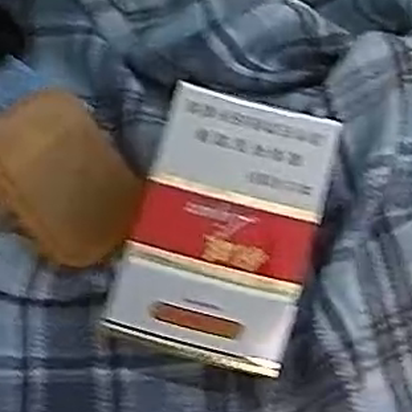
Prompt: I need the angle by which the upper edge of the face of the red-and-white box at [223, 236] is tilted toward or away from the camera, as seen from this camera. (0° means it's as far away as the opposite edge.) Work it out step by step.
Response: Normal (right, down, forward): (0.05, -0.14, -0.99)
Result: Away from the camera by 6 deg.

